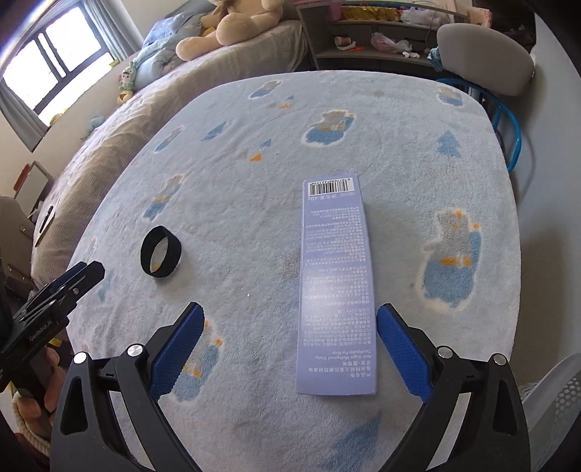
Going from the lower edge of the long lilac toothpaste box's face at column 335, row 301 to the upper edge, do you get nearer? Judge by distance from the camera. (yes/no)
No.
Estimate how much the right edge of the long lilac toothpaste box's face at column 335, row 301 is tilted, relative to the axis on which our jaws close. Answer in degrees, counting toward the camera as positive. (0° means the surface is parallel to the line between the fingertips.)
18
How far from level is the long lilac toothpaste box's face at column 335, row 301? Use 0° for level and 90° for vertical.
3 degrees.
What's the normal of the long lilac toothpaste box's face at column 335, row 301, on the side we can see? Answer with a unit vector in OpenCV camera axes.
(-0.31, -0.51, -0.80)
